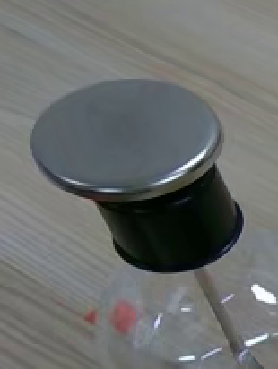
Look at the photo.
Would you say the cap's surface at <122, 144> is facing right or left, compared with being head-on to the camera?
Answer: left
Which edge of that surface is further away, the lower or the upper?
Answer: upper
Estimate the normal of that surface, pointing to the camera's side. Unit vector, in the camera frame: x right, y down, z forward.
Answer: x=-0.31, y=-0.74, z=-0.60
